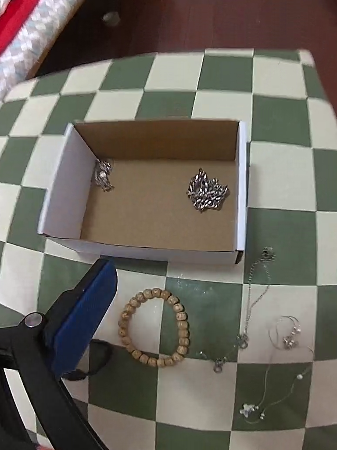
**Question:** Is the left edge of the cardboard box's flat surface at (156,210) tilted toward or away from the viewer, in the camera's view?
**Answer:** Away from the viewer

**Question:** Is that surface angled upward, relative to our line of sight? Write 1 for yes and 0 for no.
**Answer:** 1

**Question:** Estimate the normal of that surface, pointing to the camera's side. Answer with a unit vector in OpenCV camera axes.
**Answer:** (-0.19, -0.26, -0.95)

